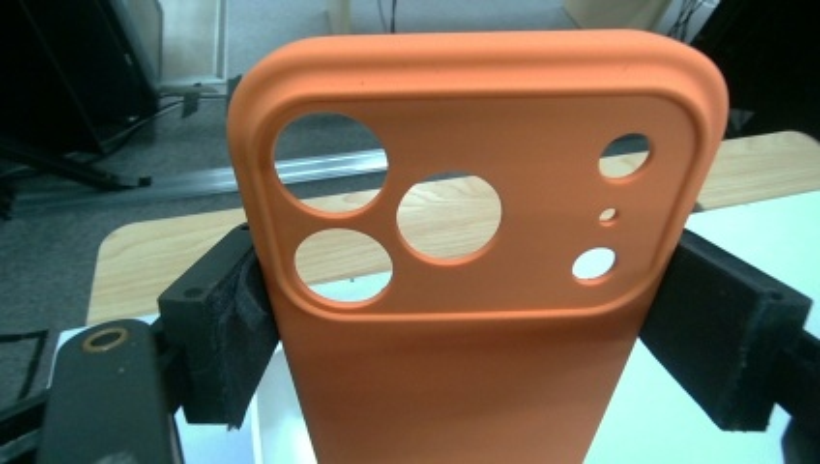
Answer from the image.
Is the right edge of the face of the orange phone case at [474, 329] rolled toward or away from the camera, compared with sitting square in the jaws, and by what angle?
0 degrees

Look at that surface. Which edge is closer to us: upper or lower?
upper

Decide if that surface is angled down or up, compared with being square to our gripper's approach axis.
down

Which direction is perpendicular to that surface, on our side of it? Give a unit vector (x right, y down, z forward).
(0.00, 0.51, -0.86)

